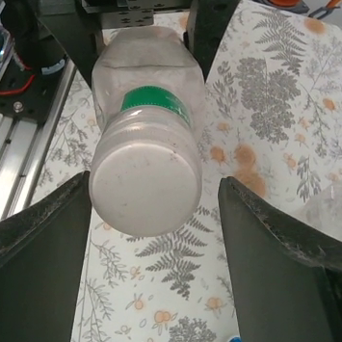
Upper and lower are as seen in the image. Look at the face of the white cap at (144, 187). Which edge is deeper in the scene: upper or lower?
lower
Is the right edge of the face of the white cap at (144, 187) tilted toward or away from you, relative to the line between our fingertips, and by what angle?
1° away
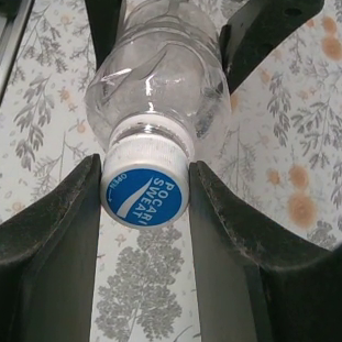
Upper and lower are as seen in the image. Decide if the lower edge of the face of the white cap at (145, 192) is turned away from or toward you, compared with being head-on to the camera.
away
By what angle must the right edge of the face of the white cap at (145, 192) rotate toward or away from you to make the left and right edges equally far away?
turn it 4° away from me
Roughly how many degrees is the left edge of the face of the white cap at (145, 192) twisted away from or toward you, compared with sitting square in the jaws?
2° away
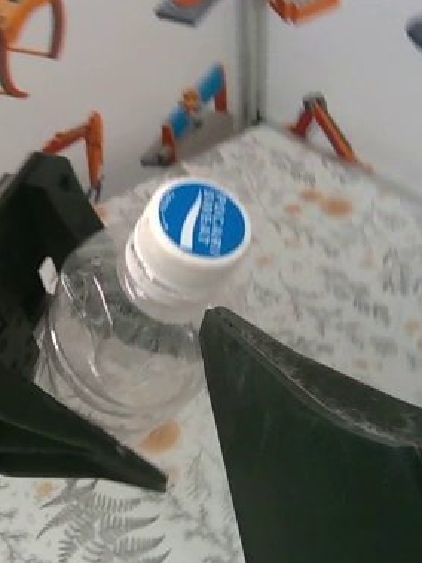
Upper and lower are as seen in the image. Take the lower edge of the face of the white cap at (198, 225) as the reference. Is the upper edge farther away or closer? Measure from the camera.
farther away
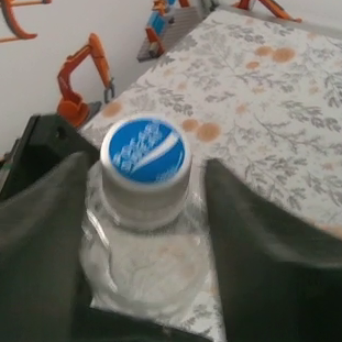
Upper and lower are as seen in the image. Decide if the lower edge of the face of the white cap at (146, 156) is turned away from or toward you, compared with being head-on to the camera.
toward
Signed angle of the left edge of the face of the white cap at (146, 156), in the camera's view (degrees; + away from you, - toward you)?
-1
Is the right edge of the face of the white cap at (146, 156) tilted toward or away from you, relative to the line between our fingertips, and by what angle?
2° away
